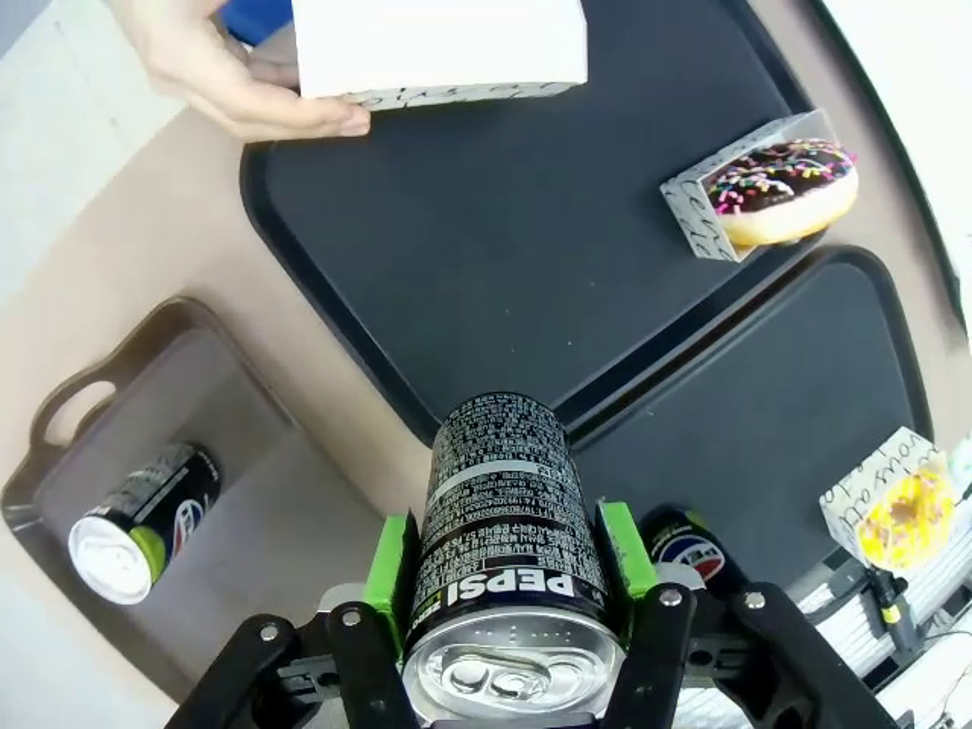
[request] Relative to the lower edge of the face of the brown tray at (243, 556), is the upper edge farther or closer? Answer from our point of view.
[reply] Closer
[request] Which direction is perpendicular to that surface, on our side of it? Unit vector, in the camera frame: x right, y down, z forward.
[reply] (0.07, 0.25, -0.97)
